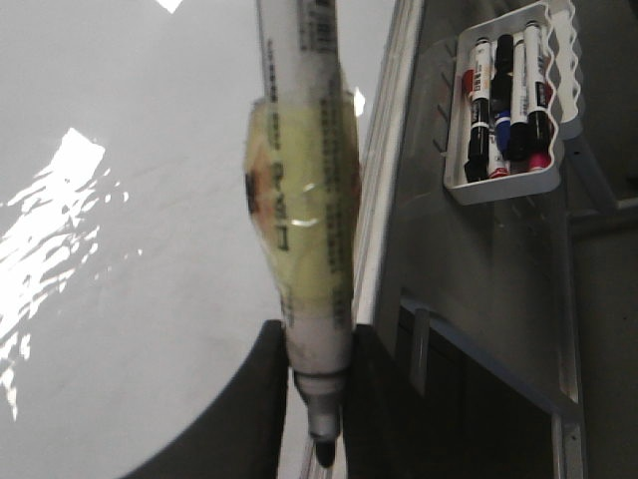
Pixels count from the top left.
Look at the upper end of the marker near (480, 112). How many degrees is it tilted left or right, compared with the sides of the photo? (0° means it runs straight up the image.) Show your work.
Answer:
Ends: upper (484, 38); lower (476, 182)
Result: right by 3 deg
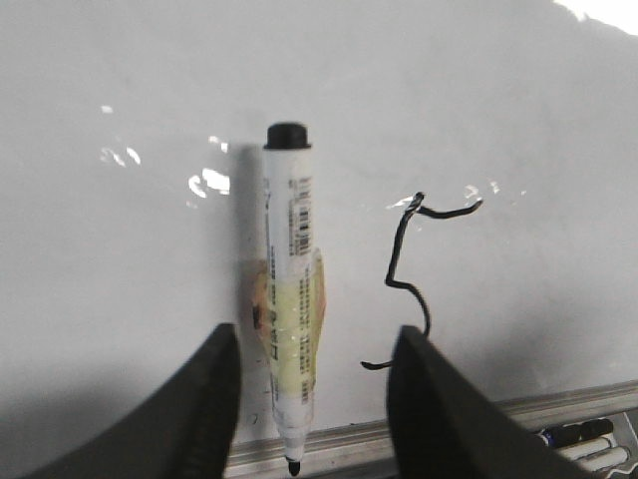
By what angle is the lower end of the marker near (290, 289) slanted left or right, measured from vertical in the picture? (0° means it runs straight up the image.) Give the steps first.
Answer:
Ends: lower (293, 475); upper (286, 123)
Result: right by 1 deg
